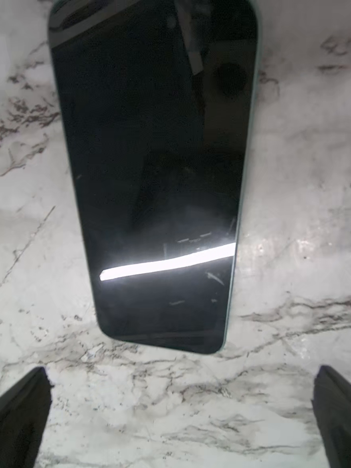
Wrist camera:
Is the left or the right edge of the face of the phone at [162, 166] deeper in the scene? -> left
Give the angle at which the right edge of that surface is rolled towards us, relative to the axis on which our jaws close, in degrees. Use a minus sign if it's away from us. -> 9
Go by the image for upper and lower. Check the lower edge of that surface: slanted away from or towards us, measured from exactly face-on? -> away
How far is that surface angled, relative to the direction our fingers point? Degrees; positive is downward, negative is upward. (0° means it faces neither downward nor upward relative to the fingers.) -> 0
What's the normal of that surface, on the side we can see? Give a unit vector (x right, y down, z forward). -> (-0.15, 0.46, -0.88)
